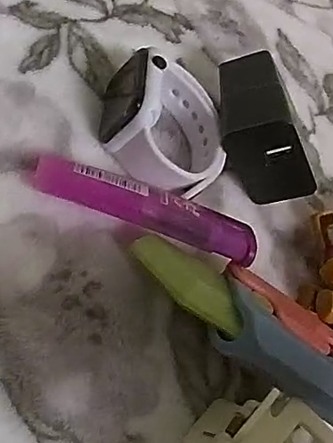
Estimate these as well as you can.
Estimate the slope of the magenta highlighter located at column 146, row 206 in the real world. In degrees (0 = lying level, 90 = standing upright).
10 degrees

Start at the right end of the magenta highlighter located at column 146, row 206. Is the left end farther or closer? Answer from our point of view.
Closer

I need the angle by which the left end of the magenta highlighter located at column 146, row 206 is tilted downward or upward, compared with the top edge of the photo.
20 degrees upward

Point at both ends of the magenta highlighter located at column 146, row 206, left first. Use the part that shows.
column 34, row 168 and column 256, row 251

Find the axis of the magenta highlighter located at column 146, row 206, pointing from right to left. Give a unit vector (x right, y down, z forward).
x=-0.93, y=-0.33, z=-0.18

